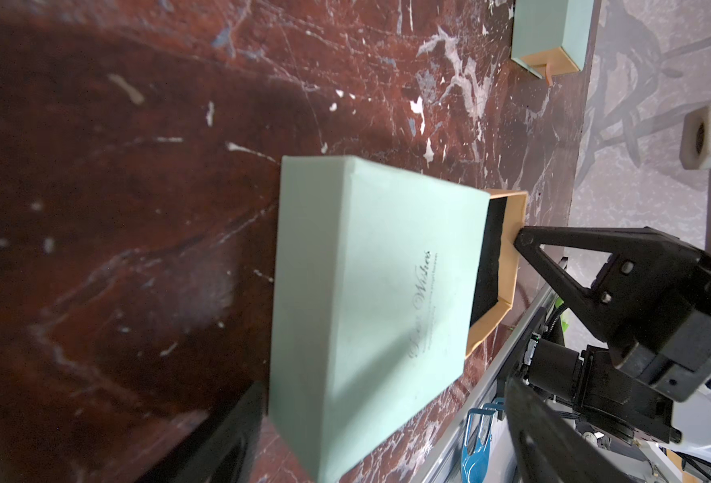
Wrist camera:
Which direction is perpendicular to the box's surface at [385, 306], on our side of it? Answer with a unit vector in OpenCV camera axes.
x=0.63, y=0.19, z=-0.76
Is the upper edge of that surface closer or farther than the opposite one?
Closer
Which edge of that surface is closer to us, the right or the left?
Left
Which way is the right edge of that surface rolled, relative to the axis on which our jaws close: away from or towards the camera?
Away
